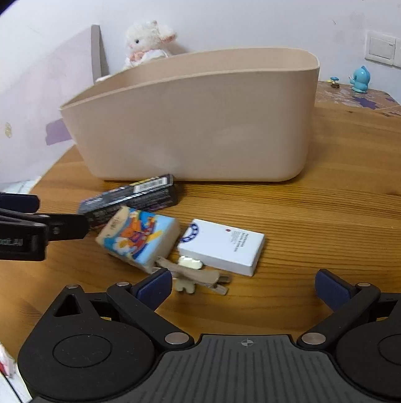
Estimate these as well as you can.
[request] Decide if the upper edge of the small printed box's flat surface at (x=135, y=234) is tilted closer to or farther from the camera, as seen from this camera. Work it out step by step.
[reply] Normal (right, down, forward): (-0.20, -0.72, -0.67)
Result: farther
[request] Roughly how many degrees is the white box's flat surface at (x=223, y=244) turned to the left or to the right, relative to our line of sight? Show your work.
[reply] Normal (right, down, forward): (-0.21, -0.72, -0.66)
Result: 10 degrees left
